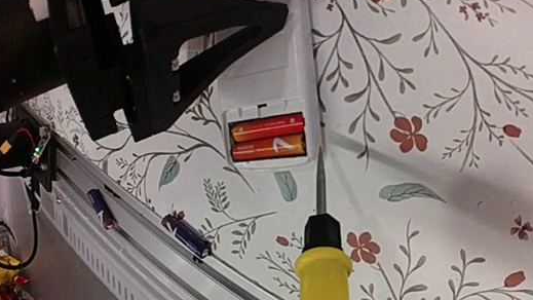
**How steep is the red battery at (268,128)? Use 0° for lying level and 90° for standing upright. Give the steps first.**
Ends: left (231,133); right (304,122)
Axis, right to left (right, down, forward): (-0.84, 0.10, 0.53)
Up: (-0.57, 0.08, -0.82)
Result: 3°

